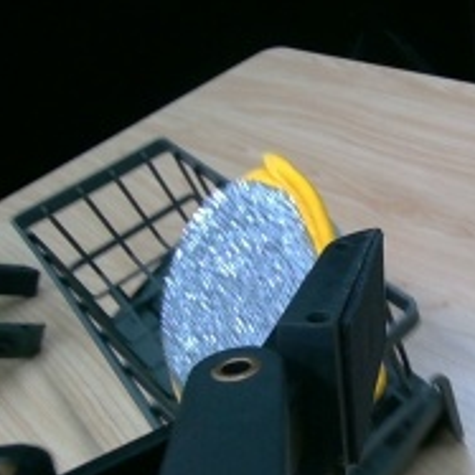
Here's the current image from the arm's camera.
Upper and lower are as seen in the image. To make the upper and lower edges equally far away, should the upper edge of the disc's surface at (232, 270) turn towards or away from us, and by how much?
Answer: Turn it 6° towards us.
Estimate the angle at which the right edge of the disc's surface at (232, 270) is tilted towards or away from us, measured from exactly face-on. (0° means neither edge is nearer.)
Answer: 55° towards.
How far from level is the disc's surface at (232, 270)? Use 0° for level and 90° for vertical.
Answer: 44°.
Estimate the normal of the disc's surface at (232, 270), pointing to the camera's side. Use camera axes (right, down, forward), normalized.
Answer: [-0.82, -0.10, -0.57]
